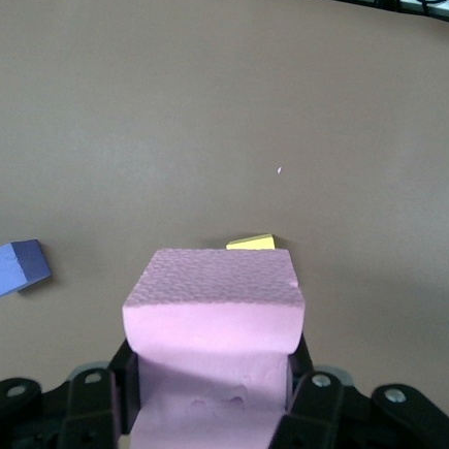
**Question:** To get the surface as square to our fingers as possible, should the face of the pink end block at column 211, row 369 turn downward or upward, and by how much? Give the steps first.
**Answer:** Normal (right, down, forward): x=-0.02, y=0.28, z=-0.96
Fingers: x=0.05, y=-0.13, z=0.99
Result: Turn it upward by 9°.

